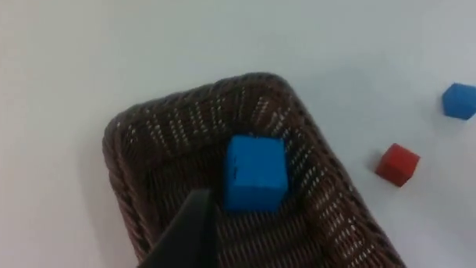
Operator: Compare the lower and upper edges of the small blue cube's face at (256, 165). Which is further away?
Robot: The upper edge.
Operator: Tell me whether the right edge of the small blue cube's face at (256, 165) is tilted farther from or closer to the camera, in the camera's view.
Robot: Farther from the camera.
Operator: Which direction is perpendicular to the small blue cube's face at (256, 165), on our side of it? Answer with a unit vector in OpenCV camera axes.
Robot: [0.17, -0.49, -0.85]
